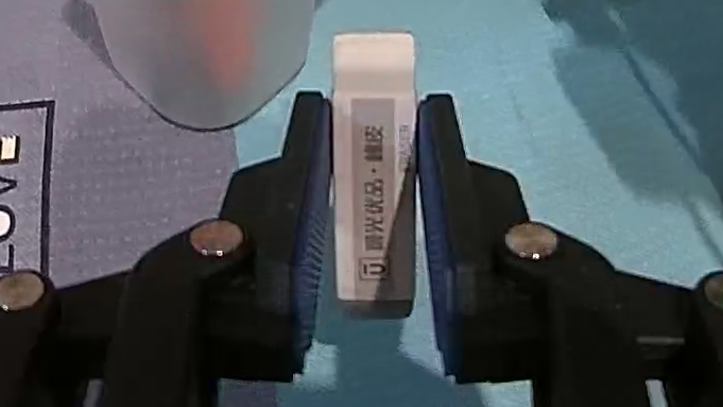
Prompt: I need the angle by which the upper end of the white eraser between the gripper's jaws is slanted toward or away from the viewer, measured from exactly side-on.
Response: Away by 3°

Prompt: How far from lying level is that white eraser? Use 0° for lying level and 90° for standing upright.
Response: 23°

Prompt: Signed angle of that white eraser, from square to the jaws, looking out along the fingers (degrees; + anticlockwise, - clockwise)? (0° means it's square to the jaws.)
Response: 2

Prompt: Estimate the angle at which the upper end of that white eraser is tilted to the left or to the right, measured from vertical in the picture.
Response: Left by 1°

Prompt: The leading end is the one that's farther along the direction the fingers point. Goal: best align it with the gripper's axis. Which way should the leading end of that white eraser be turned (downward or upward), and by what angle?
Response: Turn it down by 52°

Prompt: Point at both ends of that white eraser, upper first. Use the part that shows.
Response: column 372, row 31 and column 378, row 315

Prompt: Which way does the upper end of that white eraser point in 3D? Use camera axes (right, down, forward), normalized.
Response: (-0.01, -1.00, 0.00)

